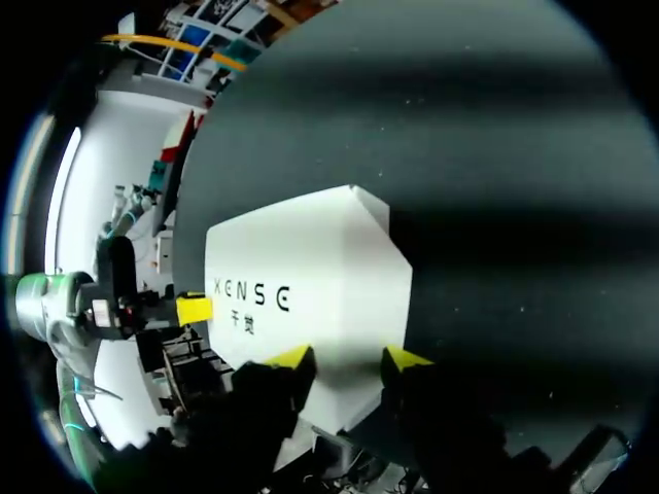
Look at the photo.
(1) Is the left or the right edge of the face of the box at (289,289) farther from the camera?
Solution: left
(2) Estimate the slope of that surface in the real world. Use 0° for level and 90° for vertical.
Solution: 3°
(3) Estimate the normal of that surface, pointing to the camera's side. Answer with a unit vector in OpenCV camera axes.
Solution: (-0.64, -0.12, -0.76)
